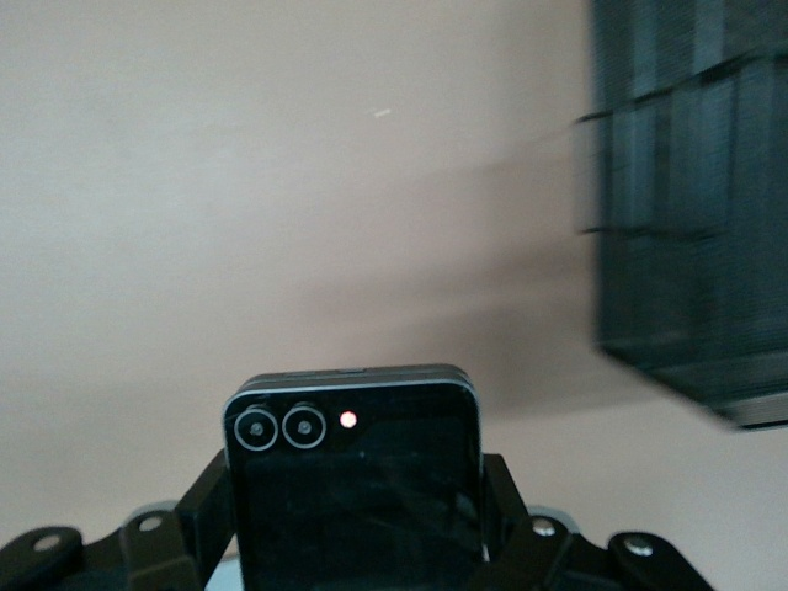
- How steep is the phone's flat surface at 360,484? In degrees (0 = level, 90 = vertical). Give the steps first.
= Normal (right, down, forward): [0.00, 0.14, -0.99]
Up: [0.12, 0.17, -0.98]
Result: 7°
